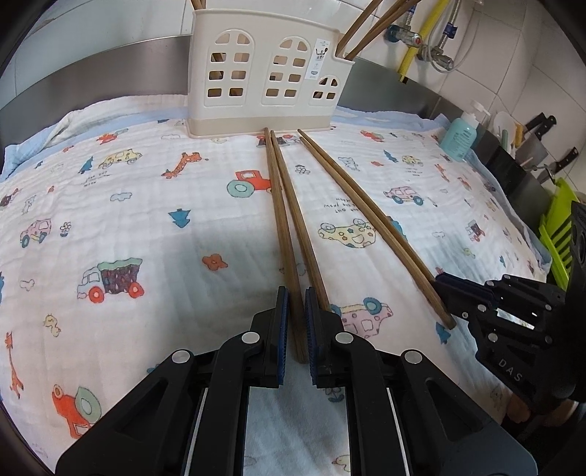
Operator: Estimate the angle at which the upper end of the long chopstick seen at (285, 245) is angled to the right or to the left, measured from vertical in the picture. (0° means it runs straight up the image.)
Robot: left by 9°
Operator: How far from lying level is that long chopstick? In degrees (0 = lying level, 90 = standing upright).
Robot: 1°
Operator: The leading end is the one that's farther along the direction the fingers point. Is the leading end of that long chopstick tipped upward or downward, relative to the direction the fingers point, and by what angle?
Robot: up by 39°
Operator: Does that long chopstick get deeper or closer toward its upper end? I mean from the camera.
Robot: deeper
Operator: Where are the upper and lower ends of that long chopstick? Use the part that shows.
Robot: (267, 128) and (306, 362)
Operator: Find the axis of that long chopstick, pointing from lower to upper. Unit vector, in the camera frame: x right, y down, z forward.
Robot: x=-0.15, y=-0.81, z=0.57
